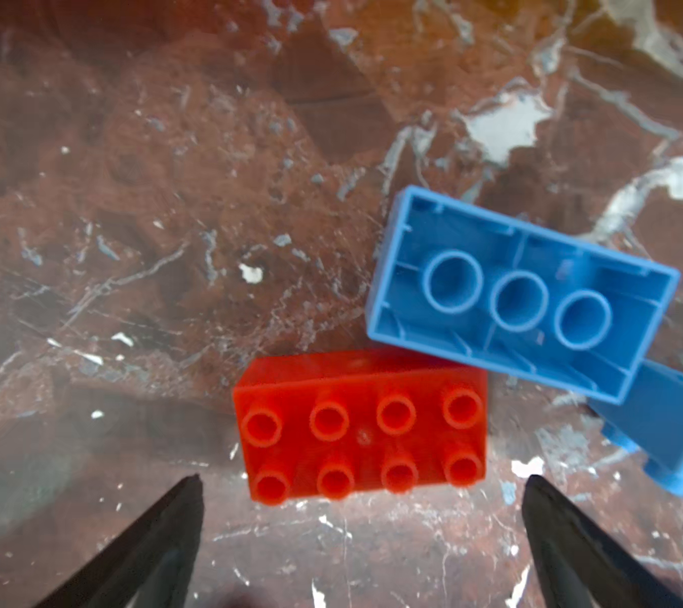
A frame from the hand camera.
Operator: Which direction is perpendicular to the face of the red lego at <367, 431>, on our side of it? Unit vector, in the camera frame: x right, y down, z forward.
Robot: x=-0.02, y=0.16, z=-0.99
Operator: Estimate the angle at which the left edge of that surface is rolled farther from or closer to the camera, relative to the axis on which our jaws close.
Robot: 2 deg closer
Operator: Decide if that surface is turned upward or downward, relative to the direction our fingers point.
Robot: up
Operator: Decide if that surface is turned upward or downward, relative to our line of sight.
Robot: down
